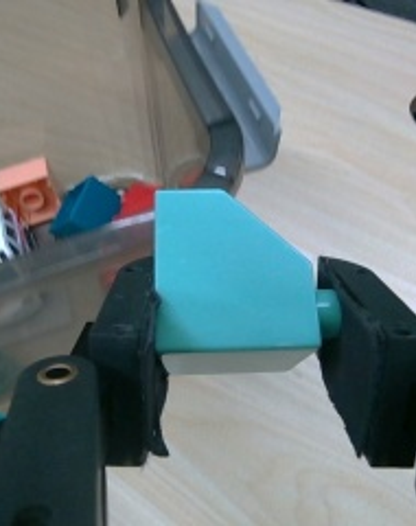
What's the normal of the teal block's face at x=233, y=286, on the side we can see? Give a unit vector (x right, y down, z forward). [0.01, -0.39, -0.92]
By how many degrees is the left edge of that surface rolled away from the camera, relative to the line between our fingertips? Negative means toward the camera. 1
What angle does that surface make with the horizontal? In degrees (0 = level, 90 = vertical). 9 degrees.
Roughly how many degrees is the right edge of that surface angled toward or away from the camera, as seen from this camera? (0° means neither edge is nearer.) 4 degrees away.
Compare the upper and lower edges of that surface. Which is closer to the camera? Lower.
